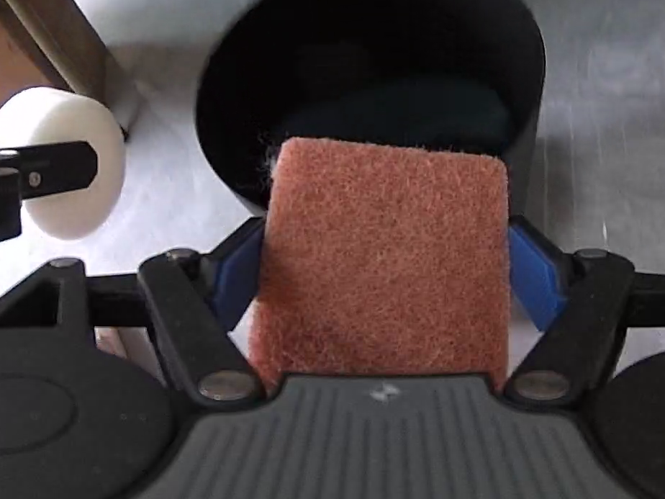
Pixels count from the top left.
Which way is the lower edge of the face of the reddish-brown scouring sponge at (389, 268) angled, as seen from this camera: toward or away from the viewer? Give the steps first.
Normal (right, down, forward): x=-0.05, y=-0.28, z=-0.96
Result: toward the viewer

